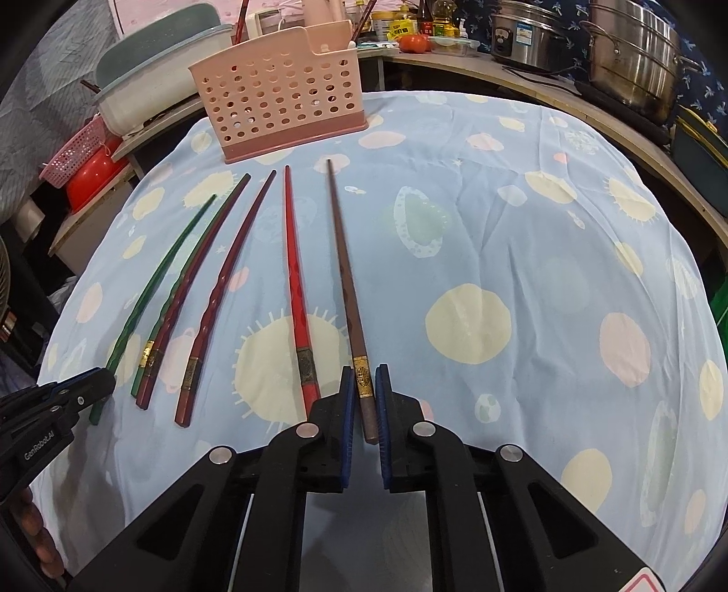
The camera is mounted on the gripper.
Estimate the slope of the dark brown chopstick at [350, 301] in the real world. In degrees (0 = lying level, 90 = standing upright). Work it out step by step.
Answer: Ends: lower [374, 443]; upper [328, 159]
Axis, upper to lower (right, down, forward): (0.16, 0.78, -0.60)
Up: (-0.12, -0.56, -0.82)
Result: 2 degrees.
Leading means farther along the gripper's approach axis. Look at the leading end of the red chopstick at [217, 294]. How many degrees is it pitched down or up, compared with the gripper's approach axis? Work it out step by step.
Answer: Ends: upper [274, 170]; lower [181, 426]
Axis, lower to upper (right, down, forward): (0.03, -0.81, 0.59)
Fingers: (0.01, -0.22, 0.98)
Result: Up by 41 degrees.
